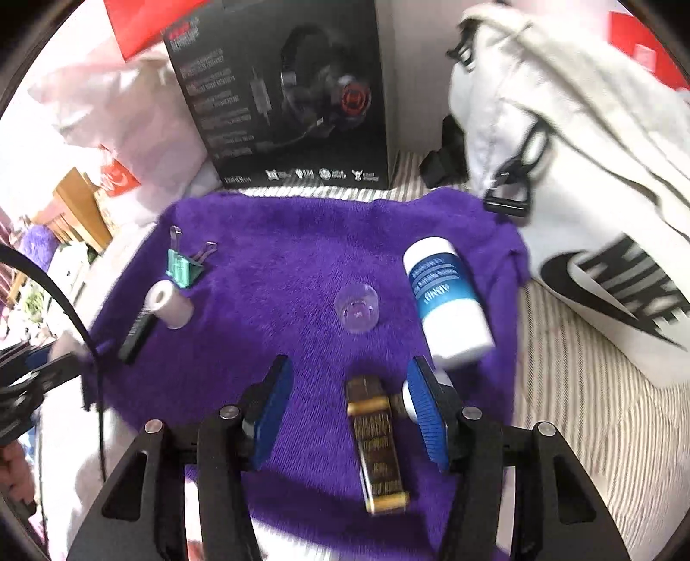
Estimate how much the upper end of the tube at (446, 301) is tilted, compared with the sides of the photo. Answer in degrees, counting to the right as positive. -20
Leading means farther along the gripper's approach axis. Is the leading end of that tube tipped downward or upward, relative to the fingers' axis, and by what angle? 40 degrees up
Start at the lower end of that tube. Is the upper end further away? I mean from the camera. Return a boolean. true
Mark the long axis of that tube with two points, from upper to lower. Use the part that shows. (422, 238) and (467, 365)
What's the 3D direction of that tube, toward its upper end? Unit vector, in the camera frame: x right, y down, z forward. x=-0.10, y=-0.78, z=0.62
